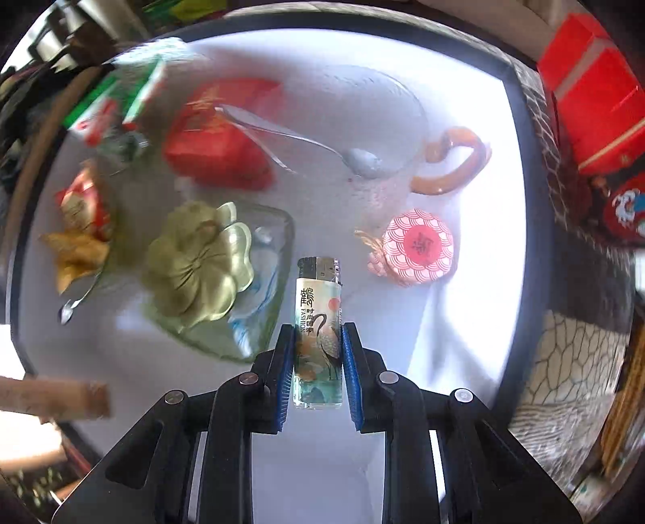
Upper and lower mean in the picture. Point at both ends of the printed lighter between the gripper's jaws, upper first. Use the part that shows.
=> (319, 256) and (315, 408)
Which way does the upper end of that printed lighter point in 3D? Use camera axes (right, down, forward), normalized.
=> (0.02, -0.96, 0.28)
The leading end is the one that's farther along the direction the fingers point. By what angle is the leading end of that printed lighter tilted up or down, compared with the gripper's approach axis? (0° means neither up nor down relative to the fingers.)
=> 60 degrees up
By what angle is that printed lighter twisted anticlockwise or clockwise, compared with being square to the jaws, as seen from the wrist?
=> 2 degrees clockwise
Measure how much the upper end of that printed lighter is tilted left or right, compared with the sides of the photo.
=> 1 degree right
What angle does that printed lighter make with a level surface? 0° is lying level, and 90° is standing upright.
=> 9 degrees
